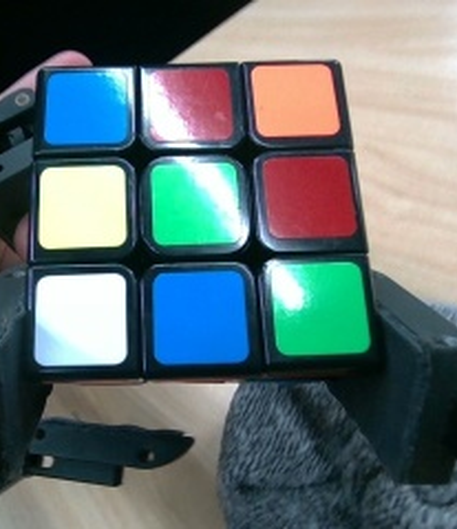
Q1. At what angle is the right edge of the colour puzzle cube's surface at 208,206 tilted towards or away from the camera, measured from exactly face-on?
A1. 6° away from the camera

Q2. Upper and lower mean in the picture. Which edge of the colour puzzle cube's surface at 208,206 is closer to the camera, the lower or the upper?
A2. The lower edge

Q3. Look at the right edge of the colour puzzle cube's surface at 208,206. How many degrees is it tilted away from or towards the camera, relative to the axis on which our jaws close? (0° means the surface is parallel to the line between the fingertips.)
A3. 2° towards the camera

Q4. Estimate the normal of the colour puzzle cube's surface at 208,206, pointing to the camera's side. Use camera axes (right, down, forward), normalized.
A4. [0.14, -0.22, -0.96]

